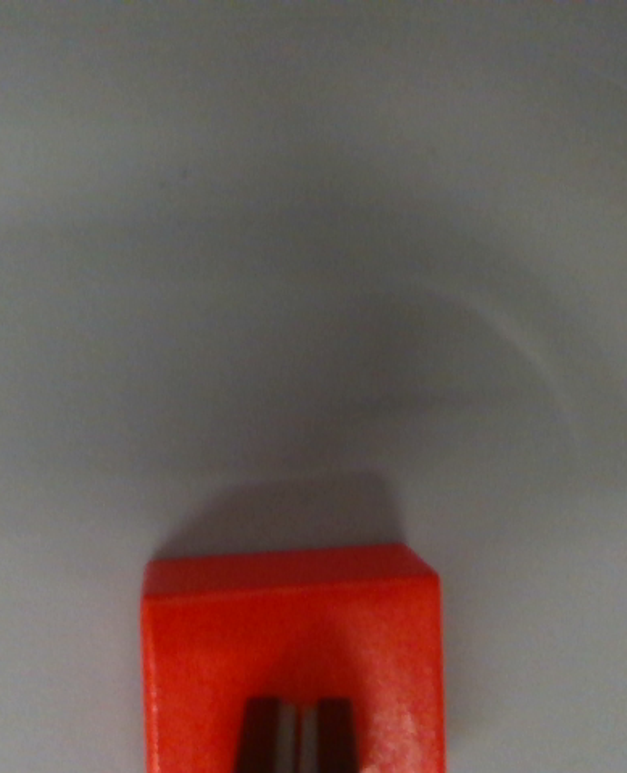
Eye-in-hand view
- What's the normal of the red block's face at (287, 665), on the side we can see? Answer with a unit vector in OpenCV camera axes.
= x=0.14, y=0.09, z=-0.99
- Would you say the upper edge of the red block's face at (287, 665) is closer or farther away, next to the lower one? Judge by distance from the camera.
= Closer
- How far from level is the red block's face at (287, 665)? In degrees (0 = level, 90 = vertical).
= 2 deg
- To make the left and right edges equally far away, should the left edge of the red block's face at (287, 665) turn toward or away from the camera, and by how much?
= Turn it away from the camera by 7 deg
